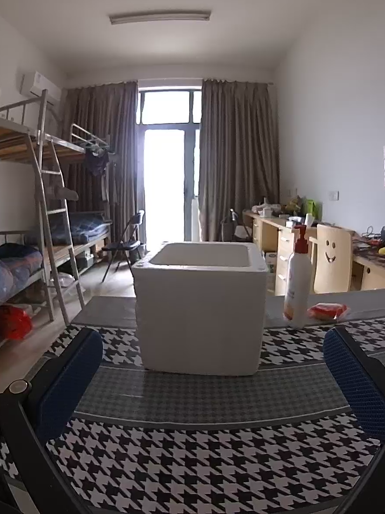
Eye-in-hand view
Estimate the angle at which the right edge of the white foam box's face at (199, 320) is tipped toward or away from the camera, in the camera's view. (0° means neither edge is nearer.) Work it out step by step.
Normal (right, down, forward): [-0.11, 0.25, -0.96]
Result: Toward by 5°

